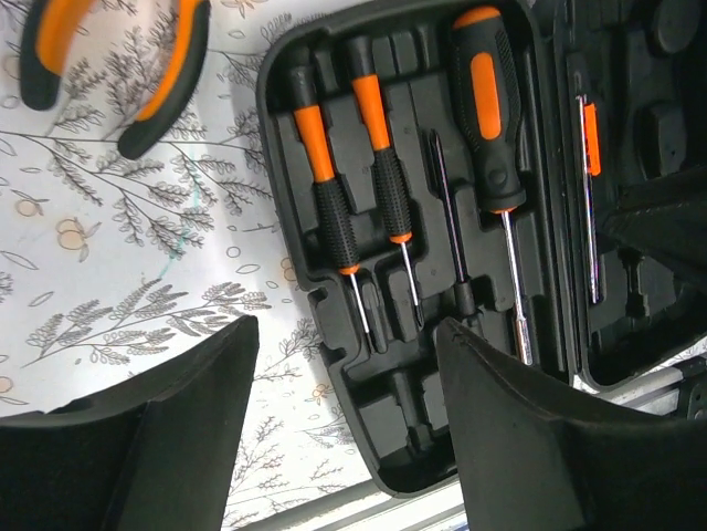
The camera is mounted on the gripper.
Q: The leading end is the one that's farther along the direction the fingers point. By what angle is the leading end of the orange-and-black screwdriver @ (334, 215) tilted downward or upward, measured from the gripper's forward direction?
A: upward by 61°
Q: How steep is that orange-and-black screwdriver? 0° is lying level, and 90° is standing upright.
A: 1°
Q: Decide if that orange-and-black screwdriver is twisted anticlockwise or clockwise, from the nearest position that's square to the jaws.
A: anticlockwise
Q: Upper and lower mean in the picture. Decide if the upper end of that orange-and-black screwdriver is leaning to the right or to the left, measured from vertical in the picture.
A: to the left
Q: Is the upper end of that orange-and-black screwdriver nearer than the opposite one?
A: yes
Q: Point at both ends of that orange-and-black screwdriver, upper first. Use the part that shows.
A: (294, 67) and (371, 351)
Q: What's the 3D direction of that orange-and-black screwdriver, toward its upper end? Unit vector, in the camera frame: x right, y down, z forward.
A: (-0.24, -0.91, -0.34)
